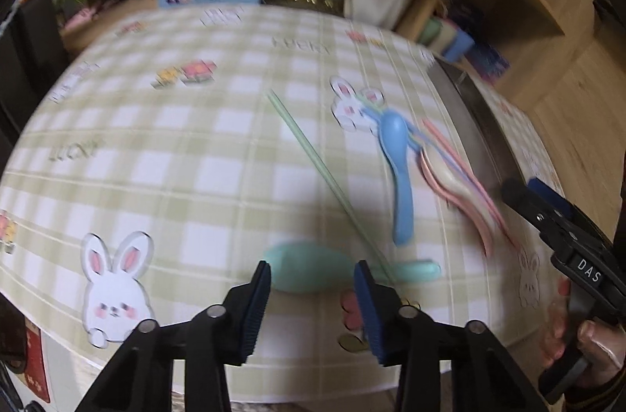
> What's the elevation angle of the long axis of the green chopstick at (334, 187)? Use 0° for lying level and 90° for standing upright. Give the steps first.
Ends: lower (396, 285); upper (268, 91)
Axis, upper to lower (right, down, forward): x=0.51, y=0.83, z=-0.25
Up: x=0.23, y=-0.41, z=-0.88
Result: 0 degrees.
